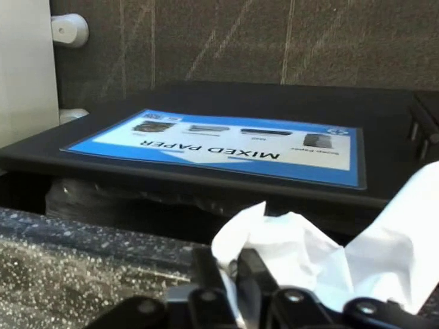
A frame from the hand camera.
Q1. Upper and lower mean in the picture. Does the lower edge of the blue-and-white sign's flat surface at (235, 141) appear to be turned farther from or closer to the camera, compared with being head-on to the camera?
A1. Closer

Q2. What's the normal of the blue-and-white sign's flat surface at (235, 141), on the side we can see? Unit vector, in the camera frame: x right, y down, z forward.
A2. x=0.05, y=-0.95, z=-0.31

